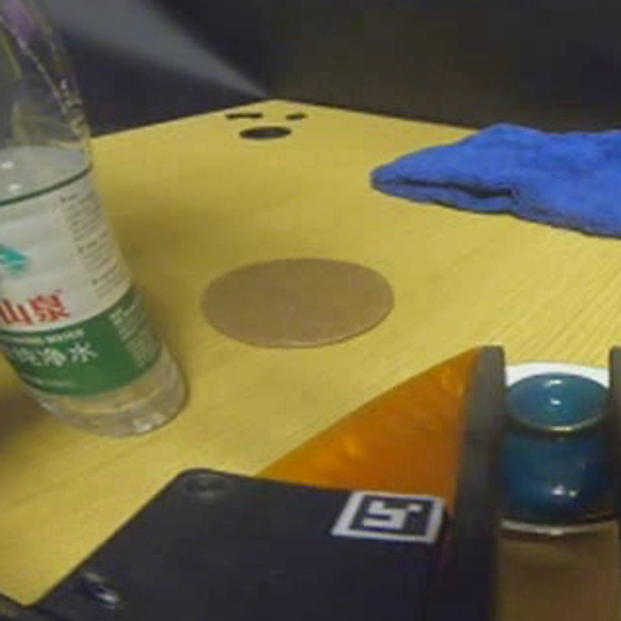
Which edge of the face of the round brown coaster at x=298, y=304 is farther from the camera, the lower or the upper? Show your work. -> Normal (right, down, forward): [-0.14, -0.82, -0.56]
Result: the upper edge
